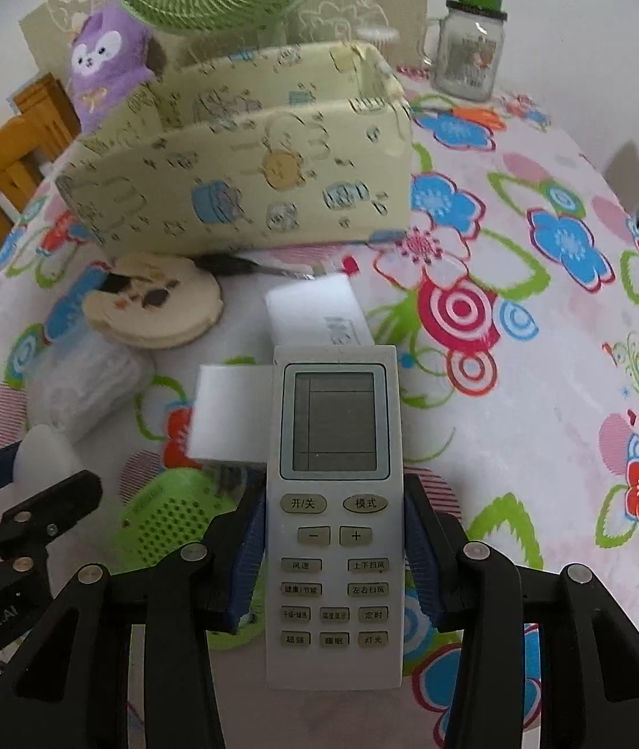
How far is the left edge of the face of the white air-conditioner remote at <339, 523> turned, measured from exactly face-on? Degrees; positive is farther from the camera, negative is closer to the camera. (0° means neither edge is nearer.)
0
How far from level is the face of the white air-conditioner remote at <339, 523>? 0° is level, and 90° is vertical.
2°
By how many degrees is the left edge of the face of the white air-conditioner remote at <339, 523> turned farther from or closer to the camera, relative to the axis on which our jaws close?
farther by 1°
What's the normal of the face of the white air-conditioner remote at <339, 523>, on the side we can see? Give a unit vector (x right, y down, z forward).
x=-0.06, y=-0.40, z=-0.91
